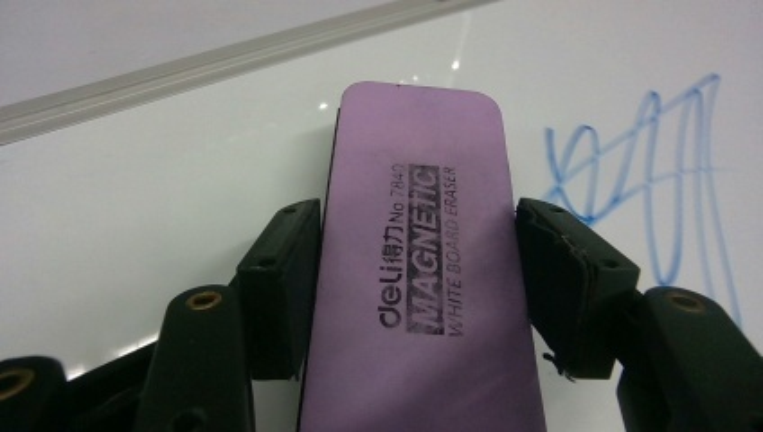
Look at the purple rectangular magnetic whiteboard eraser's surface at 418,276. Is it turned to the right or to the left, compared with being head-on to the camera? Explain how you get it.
Normal (right, down, forward): [0.07, -0.46, -0.89]
Result: to the right
